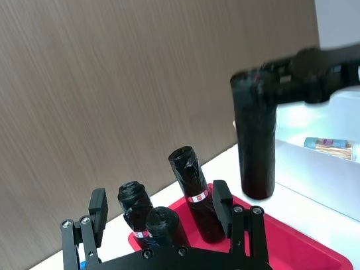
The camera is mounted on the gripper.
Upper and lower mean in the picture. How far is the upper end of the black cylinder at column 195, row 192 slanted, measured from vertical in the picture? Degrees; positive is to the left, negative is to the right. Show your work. Ends: upper column 178, row 148; lower column 215, row 242
Result: 22
